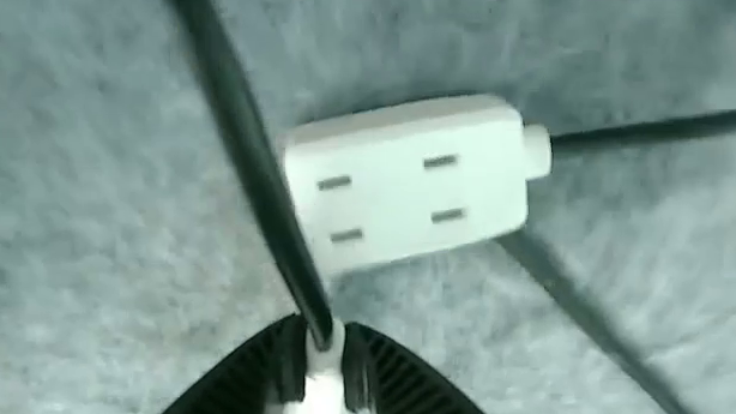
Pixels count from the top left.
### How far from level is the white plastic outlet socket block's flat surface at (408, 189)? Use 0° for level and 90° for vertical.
3 deg

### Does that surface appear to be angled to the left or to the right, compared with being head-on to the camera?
right

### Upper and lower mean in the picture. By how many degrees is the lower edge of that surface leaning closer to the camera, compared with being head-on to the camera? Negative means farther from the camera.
-22

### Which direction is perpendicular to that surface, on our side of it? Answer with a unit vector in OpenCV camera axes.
[0.08, 0.41, -0.91]

